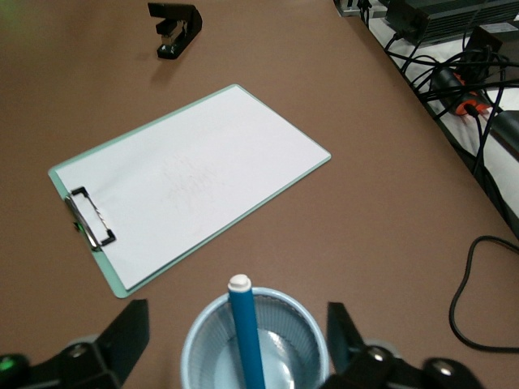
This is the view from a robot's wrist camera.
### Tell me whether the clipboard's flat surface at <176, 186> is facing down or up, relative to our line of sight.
Up

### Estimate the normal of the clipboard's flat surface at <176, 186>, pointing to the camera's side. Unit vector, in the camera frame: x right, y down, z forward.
x=0.01, y=-0.61, z=-0.79

